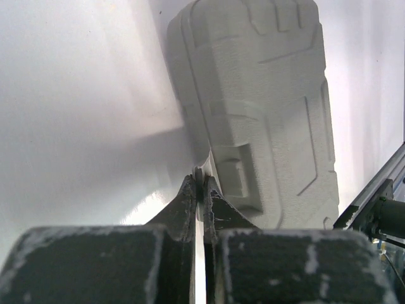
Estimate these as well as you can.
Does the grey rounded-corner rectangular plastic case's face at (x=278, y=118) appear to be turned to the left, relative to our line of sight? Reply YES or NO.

NO

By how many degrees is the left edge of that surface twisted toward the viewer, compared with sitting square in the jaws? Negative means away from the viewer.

38

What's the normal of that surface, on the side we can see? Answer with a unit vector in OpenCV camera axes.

[0.61, 0.06, -0.79]

